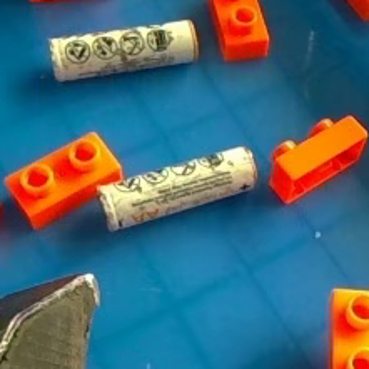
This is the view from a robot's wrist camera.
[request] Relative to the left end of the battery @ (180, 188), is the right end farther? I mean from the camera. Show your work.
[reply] Ends: right (256, 165); left (103, 211)
Axis, left to right (right, down, forward): [0.94, -0.29, 0.18]
Result: yep
